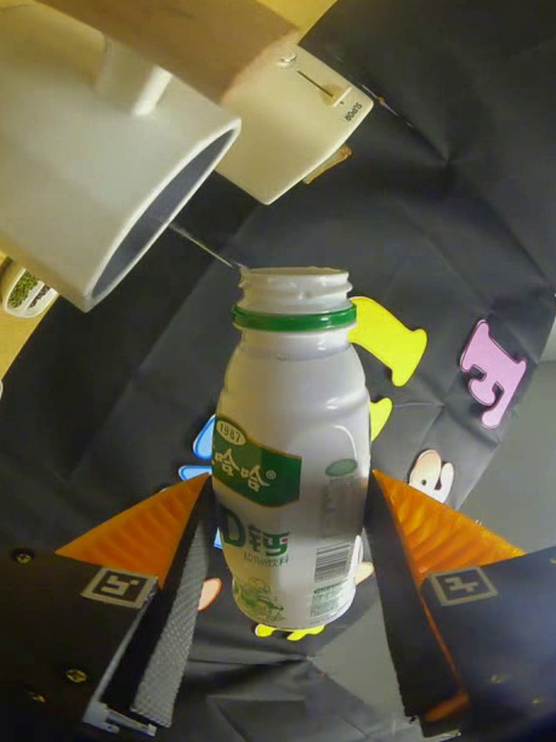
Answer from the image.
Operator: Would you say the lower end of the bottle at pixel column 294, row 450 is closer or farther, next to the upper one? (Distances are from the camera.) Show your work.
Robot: Ends: lower column 289, row 629; upper column 299, row 267
Axis, upper to lower (right, down, forward): (-0.02, 0.98, 0.19)
Result: farther
